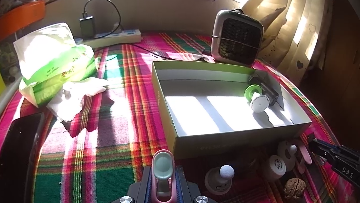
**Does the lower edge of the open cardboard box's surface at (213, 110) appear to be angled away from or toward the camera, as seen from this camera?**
toward the camera

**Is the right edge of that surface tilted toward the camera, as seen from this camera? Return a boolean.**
false

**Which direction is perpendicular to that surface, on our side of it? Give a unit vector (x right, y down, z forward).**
[0.15, -0.77, -0.62]

